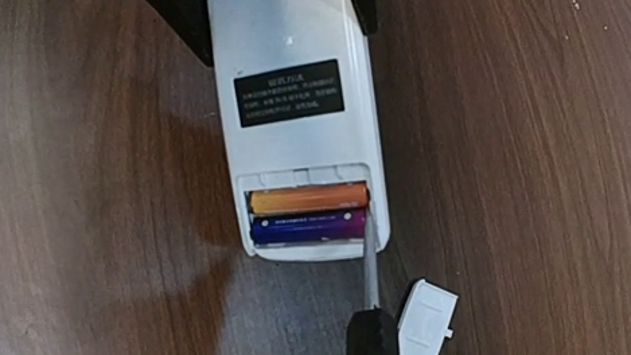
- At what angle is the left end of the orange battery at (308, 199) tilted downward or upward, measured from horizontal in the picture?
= Down by 5°.
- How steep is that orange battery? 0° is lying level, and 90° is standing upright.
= 35°.
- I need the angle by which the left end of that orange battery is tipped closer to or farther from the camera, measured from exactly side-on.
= Farther by 18°.
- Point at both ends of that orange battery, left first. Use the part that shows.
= (249, 205) and (368, 194)
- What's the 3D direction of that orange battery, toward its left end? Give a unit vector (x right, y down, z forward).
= x=-0.95, y=0.10, z=0.28
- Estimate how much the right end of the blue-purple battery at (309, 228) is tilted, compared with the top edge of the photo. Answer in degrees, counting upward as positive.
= 5
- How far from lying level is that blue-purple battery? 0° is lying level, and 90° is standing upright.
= 35°.
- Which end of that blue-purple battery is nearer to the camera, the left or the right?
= Right.
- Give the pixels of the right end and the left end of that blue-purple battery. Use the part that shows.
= (366, 223) and (251, 232)
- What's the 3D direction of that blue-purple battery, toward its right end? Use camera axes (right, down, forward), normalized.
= x=0.96, y=-0.11, z=-0.28
